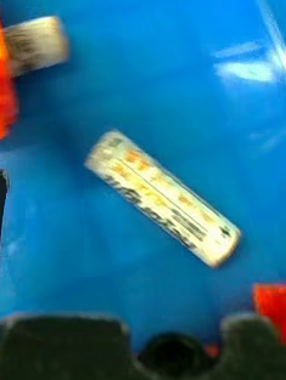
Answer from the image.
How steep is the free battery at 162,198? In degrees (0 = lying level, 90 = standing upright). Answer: 1 degree
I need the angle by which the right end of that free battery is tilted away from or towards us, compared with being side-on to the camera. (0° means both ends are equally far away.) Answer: Away from us by 4 degrees
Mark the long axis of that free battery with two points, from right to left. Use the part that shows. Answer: 229,256 and 97,141
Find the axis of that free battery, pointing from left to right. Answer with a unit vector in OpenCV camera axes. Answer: [0.75, 0.66, 0.02]
